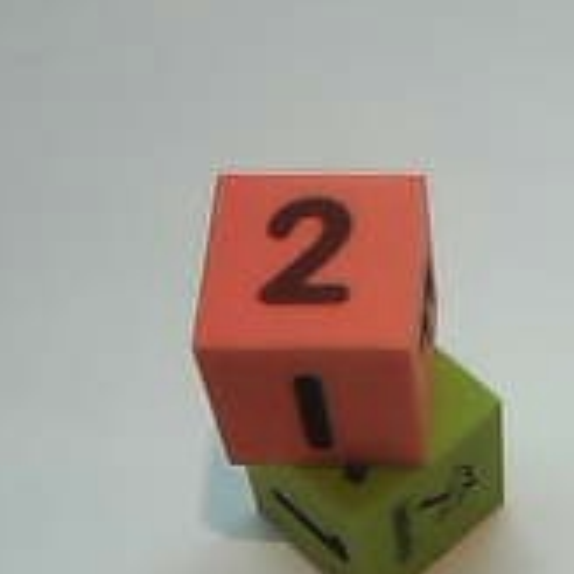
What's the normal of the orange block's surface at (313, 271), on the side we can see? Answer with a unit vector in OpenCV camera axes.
[-0.13, -0.61, -0.78]

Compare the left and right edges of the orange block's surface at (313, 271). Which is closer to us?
The right edge.

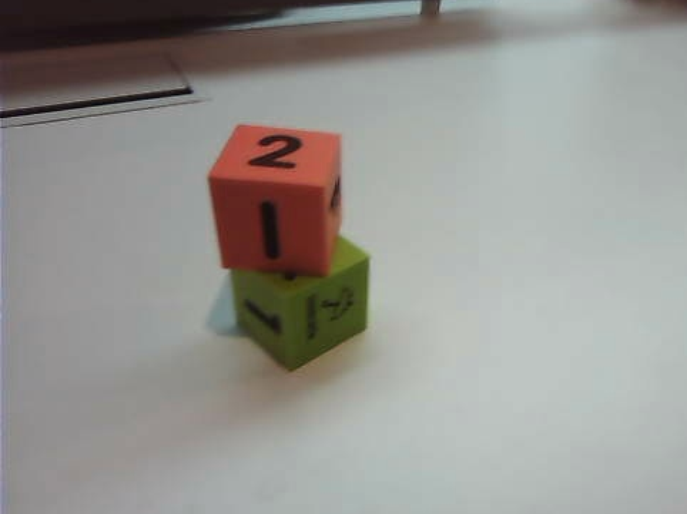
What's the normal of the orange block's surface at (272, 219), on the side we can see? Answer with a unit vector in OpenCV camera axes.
[-0.13, 0.60, -0.79]

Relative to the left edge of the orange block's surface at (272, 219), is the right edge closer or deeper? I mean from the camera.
Closer.

